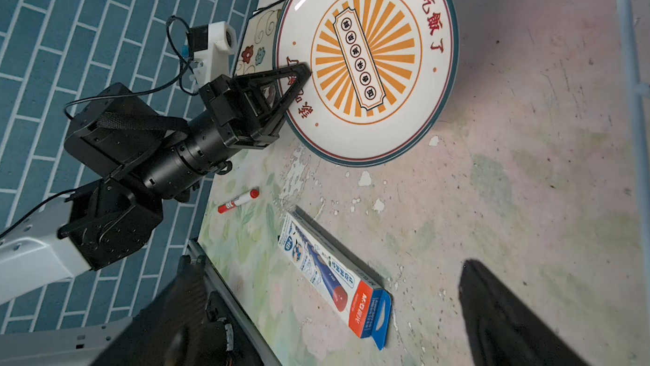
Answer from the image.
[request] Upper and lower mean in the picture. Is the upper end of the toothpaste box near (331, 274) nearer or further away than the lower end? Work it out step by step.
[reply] Ends: upper (279, 221); lower (391, 334)
Axis, lower to upper (right, down, forward): [-0.58, -0.34, 0.74]
Result: further away
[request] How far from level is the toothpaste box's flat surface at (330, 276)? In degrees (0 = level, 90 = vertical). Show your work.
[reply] Normal (right, down, forward): [-0.76, -0.12, -0.64]
Up: [-0.77, -0.10, -0.63]
Result: 1°
